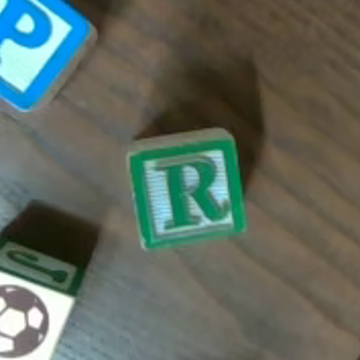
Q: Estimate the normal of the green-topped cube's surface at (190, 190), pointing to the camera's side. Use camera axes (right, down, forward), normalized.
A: [0.04, 0.18, -0.98]
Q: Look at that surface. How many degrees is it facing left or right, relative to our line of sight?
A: right by 3 deg
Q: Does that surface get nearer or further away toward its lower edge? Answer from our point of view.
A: further away
